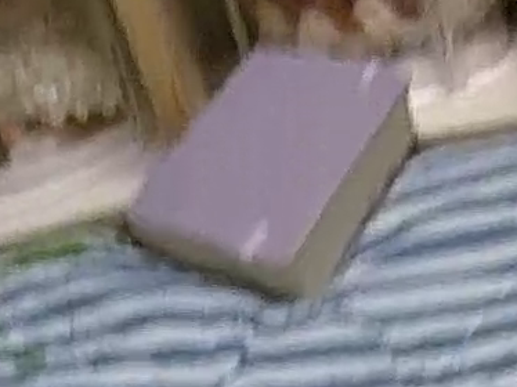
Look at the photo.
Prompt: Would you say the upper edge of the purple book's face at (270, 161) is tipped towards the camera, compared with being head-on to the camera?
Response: no

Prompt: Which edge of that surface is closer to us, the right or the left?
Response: the right edge

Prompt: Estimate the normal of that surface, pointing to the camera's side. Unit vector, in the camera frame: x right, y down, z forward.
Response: [-0.25, -0.65, -0.71]

